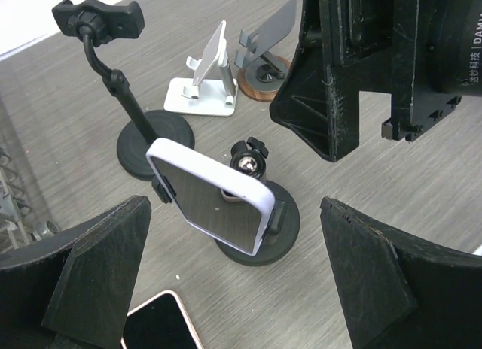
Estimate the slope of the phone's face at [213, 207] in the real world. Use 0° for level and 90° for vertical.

88°.

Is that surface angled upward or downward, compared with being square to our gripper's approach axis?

Downward.

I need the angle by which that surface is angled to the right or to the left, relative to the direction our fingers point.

To the left by 28°.

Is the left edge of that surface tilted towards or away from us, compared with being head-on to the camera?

Away from us.

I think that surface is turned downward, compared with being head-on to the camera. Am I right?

Yes.

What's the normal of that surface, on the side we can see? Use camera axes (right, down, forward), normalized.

[-0.45, 0.81, -0.37]

